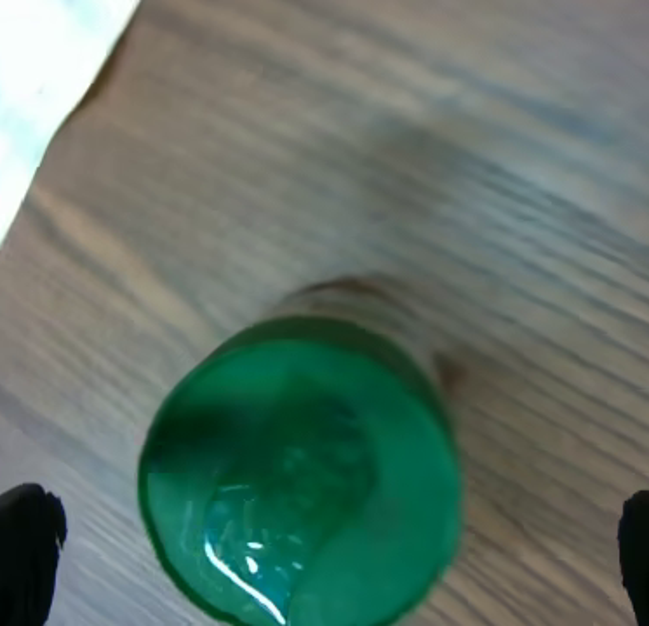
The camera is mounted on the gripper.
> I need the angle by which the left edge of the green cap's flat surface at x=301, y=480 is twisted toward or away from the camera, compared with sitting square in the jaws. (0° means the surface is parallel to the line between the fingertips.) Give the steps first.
Normal (right, down, forward): x=-0.10, y=0.09, z=-0.99
Line between the fingertips: x=1.00, y=0.01, z=-0.05
Result: 3 deg away.
